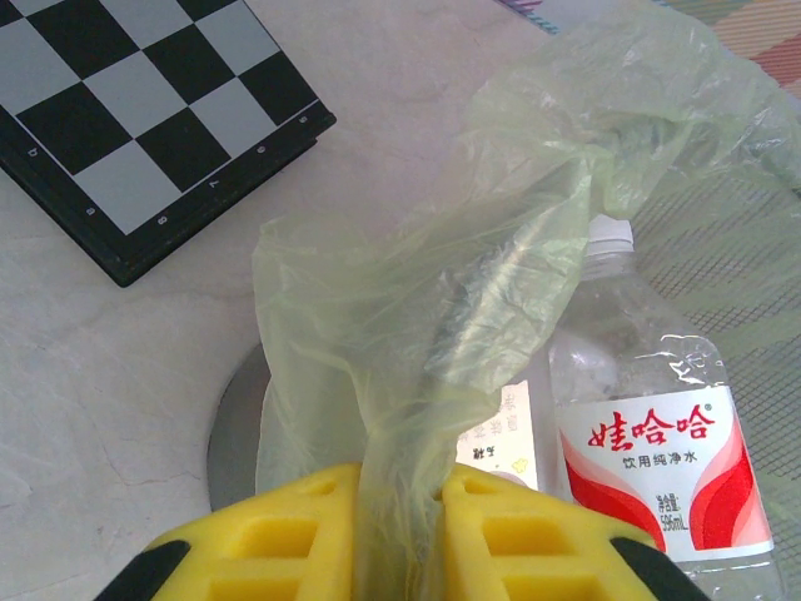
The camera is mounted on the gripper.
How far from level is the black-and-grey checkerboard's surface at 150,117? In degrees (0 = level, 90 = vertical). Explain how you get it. Normal (right, down, forward): [0.50, -0.10, -0.86]
Up: [0.50, -0.11, -0.86]
Result: 1 degree
